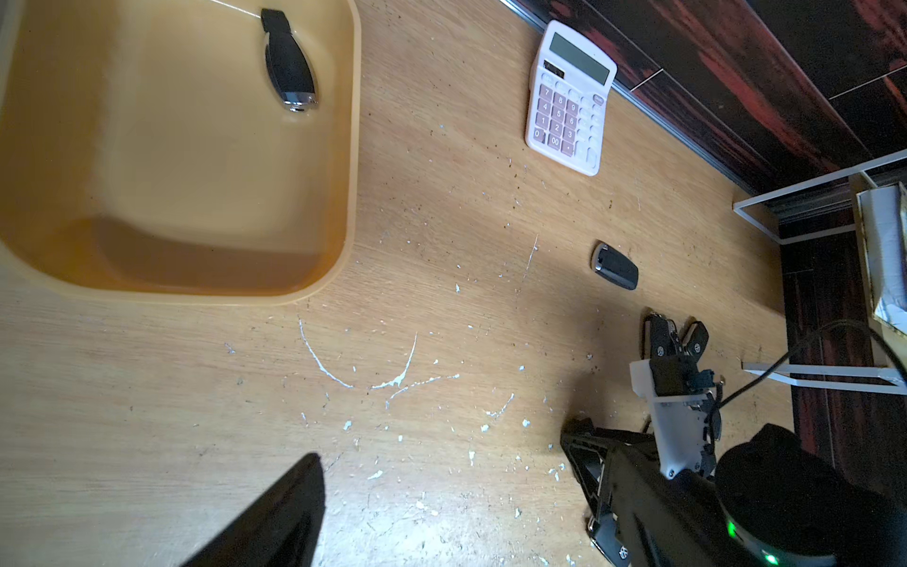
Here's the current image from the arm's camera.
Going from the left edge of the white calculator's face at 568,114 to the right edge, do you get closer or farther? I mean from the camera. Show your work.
Normal (right, down, forward): (0.41, -0.03, -0.91)
Result: Farther.
